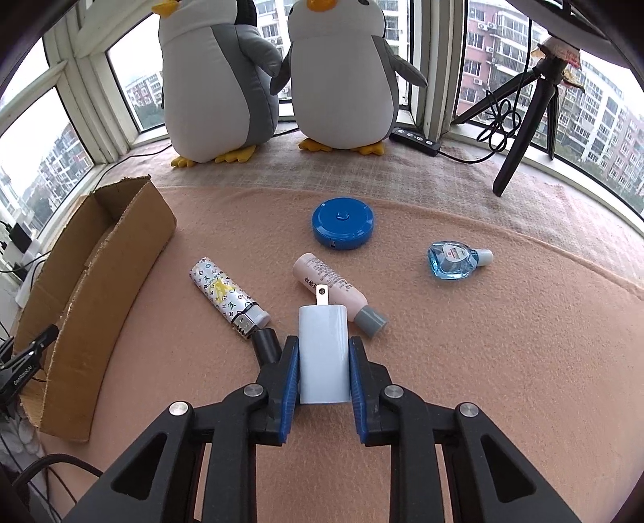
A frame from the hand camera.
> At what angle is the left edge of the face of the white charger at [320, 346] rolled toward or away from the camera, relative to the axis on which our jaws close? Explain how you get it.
Normal (right, down, forward): (-0.03, -0.53, -0.85)
Line between the fingertips: (1.00, 0.00, 0.00)
Result: Away from the camera by 2°
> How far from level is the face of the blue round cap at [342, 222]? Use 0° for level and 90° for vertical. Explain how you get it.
Normal (right, down, forward): (-0.10, -0.55, -0.83)
Up: (-0.09, -0.58, -0.81)
Result: 2°
